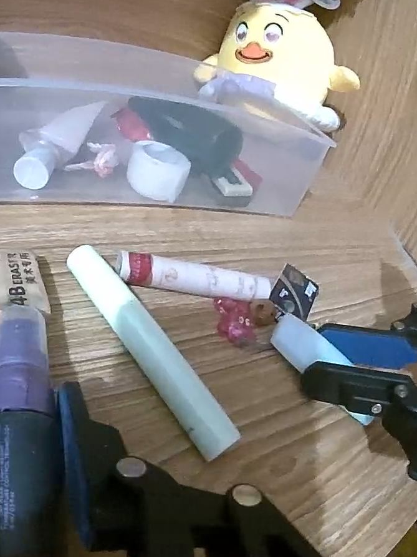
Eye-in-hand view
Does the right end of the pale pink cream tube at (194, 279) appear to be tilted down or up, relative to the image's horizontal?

down

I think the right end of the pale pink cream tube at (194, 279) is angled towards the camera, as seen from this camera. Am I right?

nope

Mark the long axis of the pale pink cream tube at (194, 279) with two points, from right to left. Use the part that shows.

(271, 292) and (117, 266)

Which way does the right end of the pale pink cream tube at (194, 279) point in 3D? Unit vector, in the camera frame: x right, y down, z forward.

(0.89, 0.14, 0.43)

